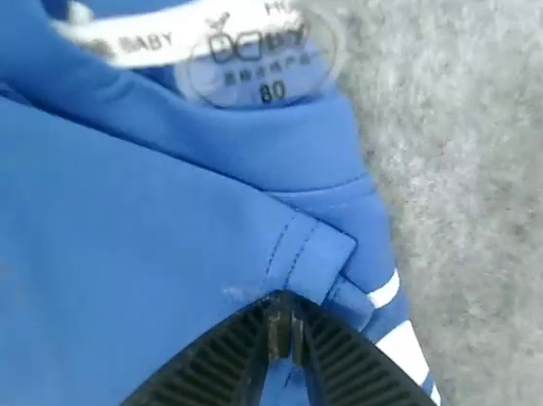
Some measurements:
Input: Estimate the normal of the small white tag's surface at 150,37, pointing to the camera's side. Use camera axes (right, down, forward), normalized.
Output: [-0.04, 0.39, -0.92]
